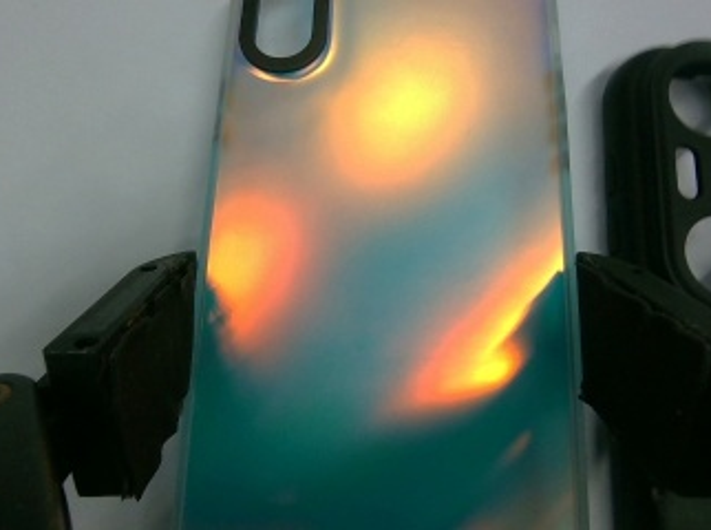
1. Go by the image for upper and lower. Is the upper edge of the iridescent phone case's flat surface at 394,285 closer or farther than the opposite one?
Farther
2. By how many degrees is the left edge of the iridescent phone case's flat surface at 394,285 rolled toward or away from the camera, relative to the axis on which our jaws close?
3° away from the camera
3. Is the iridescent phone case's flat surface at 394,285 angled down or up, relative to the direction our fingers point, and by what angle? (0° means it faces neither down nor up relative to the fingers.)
29° up
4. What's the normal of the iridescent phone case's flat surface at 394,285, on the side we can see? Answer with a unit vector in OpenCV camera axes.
x=-0.02, y=-0.19, z=-0.98
